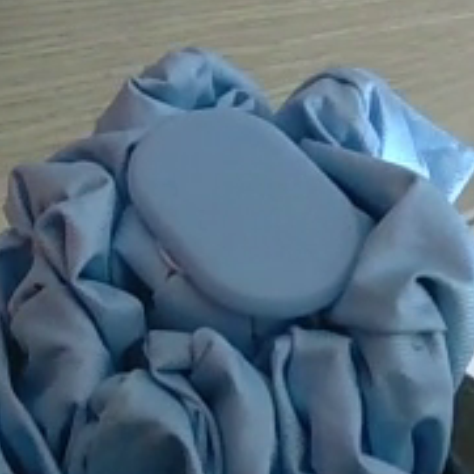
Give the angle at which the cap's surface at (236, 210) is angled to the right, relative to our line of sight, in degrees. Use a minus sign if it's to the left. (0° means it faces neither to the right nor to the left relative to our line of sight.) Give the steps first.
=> Normal (right, down, forward): [0.08, -0.64, -0.76]
Result: 6
